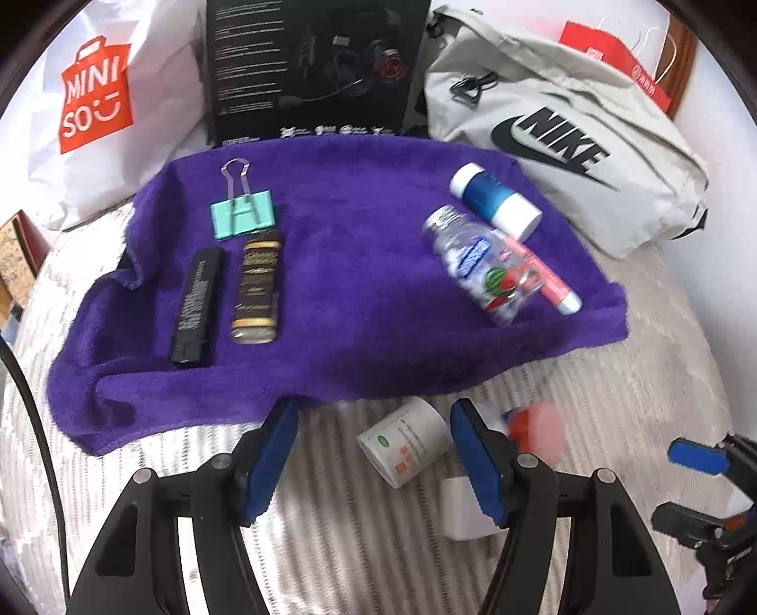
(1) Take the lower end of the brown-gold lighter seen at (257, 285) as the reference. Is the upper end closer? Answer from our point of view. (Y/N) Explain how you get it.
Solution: Ends: upper (267, 225); lower (252, 345)
Axis, lower to upper (right, down, forward): (-0.14, -0.83, 0.54)
Result: N
